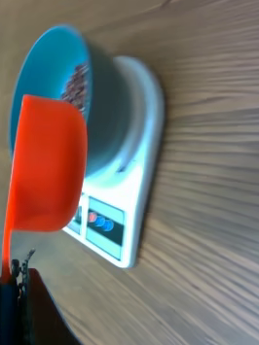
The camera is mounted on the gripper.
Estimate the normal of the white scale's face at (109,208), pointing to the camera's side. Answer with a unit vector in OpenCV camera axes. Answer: (-0.73, 0.00, -0.68)
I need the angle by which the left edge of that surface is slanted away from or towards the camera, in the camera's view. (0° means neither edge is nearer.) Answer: 51 degrees away from the camera
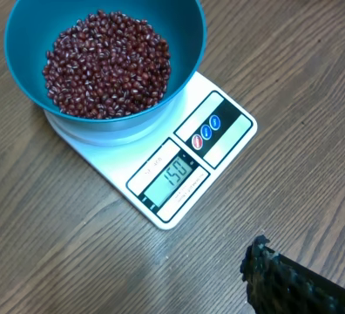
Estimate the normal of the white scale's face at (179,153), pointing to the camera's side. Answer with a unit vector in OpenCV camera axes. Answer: (0.22, -0.22, -0.95)
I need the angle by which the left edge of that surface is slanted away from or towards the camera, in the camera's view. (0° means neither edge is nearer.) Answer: 14 degrees towards the camera
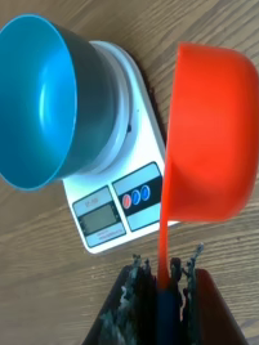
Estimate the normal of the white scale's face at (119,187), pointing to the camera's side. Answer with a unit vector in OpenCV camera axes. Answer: (-0.67, 0.16, -0.73)
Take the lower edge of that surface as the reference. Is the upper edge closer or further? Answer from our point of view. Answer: closer
